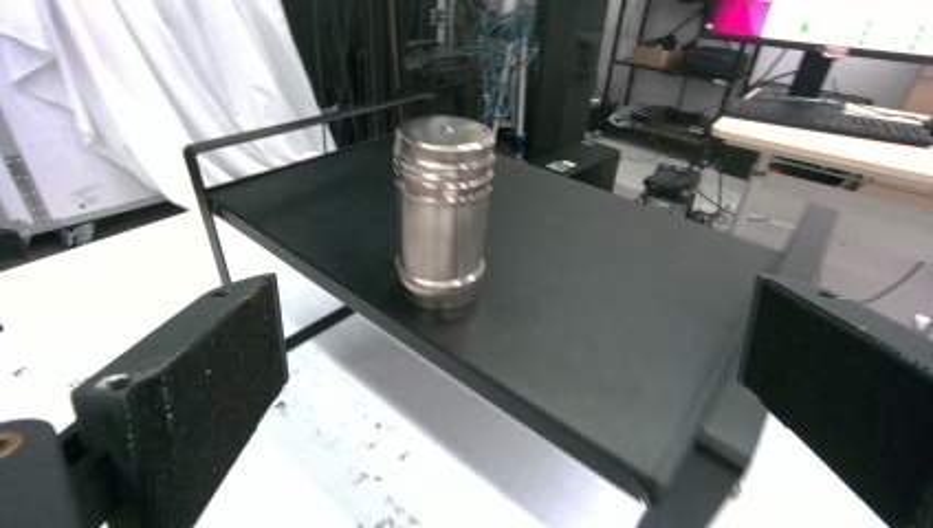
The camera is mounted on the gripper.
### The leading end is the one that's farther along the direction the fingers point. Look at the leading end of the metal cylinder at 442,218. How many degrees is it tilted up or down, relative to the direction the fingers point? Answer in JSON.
{"direction": "down", "degrees": 75}

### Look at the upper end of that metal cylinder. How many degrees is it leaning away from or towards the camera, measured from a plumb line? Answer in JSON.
{"direction": "away", "degrees": 1}

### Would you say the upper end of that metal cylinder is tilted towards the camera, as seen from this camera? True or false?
true

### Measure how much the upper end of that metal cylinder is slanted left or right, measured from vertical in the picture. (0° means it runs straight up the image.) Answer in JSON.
{"direction": "right", "degrees": 2}

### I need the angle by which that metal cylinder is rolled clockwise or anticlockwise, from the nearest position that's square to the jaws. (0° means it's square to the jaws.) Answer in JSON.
{"direction": "clockwise", "degrees": 3}

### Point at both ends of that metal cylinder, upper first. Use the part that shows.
446,115 and 439,317

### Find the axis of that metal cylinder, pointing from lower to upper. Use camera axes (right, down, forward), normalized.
[0.06, -0.84, -0.53]

